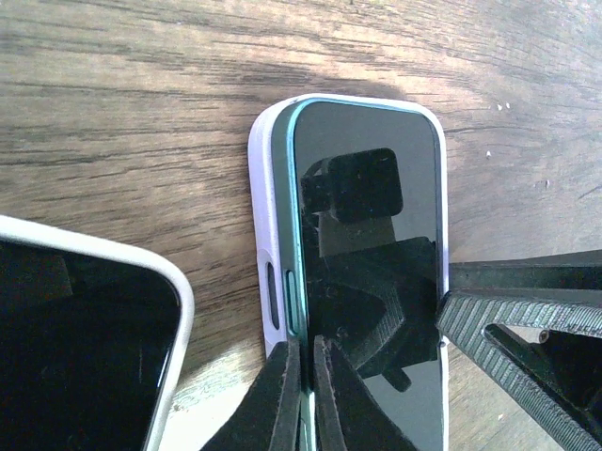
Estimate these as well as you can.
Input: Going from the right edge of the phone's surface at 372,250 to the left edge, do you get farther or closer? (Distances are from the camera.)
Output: closer
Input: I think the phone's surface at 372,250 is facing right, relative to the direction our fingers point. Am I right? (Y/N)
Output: Y
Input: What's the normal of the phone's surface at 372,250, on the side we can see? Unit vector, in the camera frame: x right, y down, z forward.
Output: x=0.60, y=0.05, z=-0.80
